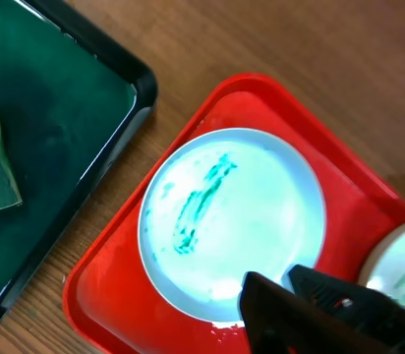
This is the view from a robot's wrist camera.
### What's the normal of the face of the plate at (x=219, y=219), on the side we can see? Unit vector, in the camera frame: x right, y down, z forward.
x=0.41, y=0.08, z=-0.91

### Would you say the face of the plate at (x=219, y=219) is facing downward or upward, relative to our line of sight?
downward

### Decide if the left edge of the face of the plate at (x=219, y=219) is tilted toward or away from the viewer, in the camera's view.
toward the viewer

